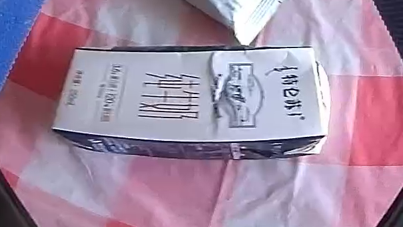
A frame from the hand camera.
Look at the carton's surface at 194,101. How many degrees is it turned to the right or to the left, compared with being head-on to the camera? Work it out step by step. Normal (right, down, forward): [-0.09, -0.39, -0.92]
Result: to the left by 6°
